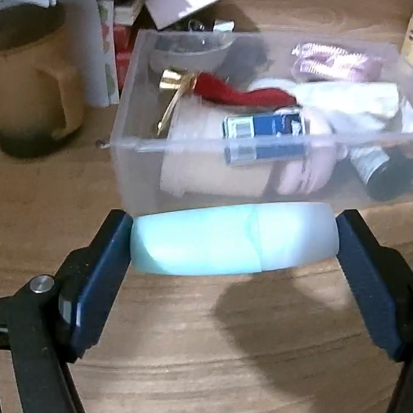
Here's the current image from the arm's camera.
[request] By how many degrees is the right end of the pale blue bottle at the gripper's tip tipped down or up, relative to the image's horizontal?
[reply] 4° up
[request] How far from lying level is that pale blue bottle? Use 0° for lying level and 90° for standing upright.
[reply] 5°
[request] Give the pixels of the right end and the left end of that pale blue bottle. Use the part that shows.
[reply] x=338, y=231 and x=130, y=244
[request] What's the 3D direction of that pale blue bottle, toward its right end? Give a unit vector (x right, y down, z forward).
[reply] [1.00, -0.05, -0.05]
